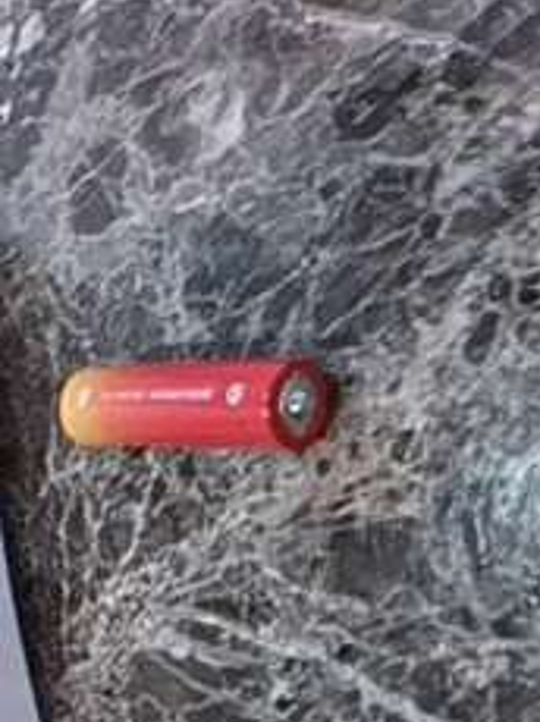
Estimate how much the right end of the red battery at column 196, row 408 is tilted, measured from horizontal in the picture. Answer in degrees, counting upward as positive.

1

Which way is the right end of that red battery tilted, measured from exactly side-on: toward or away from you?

toward

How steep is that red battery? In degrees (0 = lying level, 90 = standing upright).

1°

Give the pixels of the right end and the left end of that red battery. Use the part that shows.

column 331, row 407 and column 61, row 412

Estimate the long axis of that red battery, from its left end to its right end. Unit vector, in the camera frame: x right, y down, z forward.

[0.71, 0.00, -0.71]

